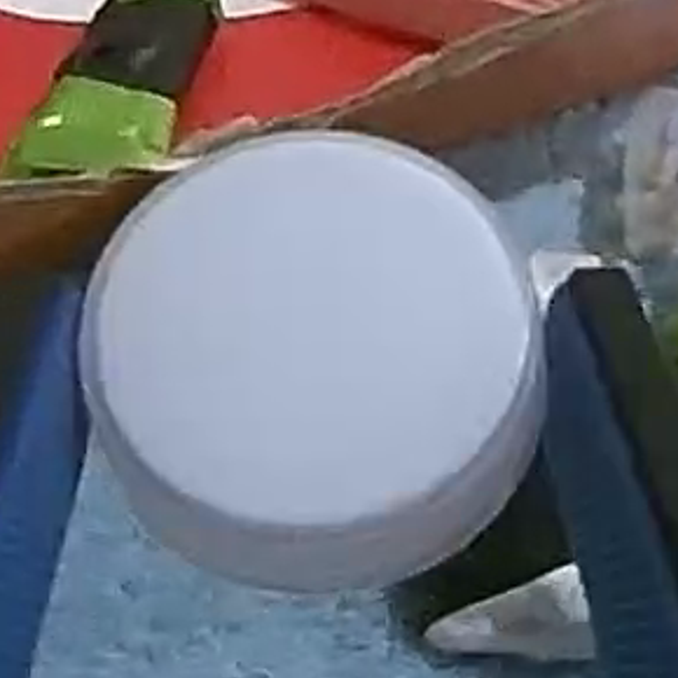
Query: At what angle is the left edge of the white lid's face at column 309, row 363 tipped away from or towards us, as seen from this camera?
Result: 0 degrees
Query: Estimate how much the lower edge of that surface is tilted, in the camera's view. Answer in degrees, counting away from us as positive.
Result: -23
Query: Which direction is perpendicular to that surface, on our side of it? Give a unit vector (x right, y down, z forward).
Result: (0.01, -0.40, -0.92)
